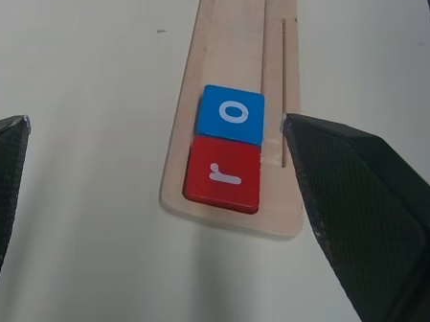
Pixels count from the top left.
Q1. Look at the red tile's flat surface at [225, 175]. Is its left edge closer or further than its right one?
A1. Closer.

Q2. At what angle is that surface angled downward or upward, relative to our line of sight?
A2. Up by 26 deg.

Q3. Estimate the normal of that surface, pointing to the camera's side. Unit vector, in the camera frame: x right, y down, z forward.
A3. (0.15, -0.46, -0.87)

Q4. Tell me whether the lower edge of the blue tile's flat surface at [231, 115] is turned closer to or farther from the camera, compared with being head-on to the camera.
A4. Closer.

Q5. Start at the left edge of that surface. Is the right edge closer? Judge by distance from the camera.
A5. No.

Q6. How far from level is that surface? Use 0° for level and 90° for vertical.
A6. 1 deg.

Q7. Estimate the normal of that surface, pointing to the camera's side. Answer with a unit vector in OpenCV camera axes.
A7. (0.16, -0.47, -0.87)

